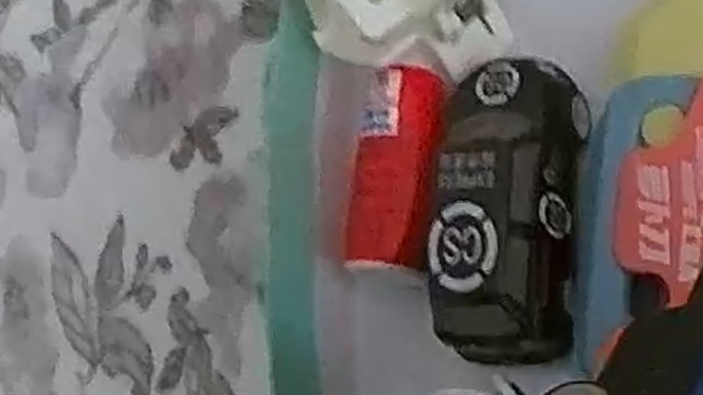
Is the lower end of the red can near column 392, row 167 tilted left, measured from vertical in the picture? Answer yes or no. Yes.
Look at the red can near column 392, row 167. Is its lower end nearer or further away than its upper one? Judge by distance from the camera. Nearer.
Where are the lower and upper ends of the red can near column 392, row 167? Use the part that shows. column 379, row 271 and column 410, row 63
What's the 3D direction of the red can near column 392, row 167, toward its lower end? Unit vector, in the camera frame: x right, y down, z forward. (-0.18, 0.96, -0.21)
